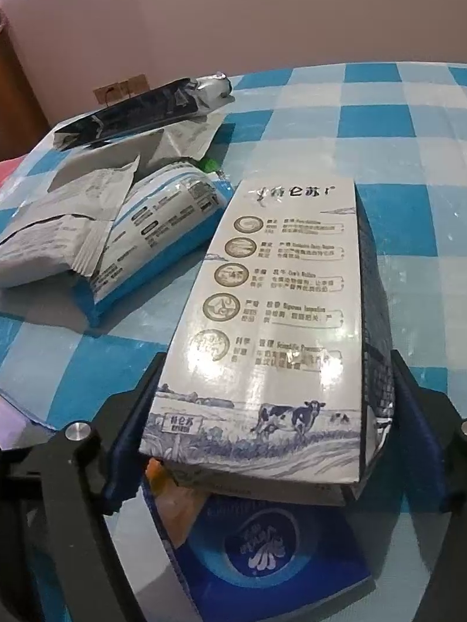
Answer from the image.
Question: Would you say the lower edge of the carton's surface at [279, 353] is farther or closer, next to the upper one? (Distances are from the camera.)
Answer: Closer.

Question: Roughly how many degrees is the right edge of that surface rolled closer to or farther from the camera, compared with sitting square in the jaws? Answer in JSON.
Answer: {"direction": "closer", "degrees": 3}

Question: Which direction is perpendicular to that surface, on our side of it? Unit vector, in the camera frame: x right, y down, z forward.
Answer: x=-0.15, y=-0.61, z=-0.77

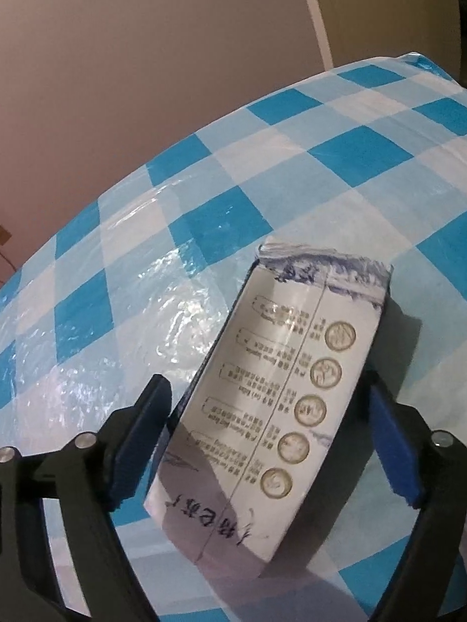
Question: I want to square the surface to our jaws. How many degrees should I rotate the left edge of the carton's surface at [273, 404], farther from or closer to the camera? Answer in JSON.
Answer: {"turn": "closer", "degrees": 10}

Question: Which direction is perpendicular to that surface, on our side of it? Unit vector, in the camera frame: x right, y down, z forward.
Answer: x=-0.25, y=-0.39, z=-0.89

